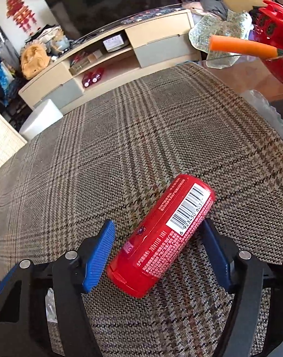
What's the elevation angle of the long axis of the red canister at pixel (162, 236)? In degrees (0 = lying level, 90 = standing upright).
2 degrees.
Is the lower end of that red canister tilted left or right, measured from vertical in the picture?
Left.
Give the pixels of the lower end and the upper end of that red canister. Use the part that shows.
(120, 289) and (200, 179)
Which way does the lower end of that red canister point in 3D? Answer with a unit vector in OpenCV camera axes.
[-0.61, 0.75, -0.24]
